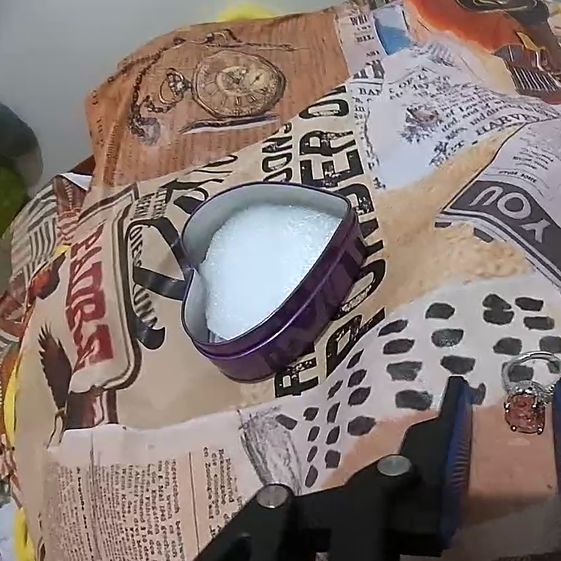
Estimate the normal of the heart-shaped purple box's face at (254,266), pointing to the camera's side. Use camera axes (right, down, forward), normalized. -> [-0.39, -0.57, -0.72]
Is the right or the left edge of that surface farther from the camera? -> left
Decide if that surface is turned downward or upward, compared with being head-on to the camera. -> up
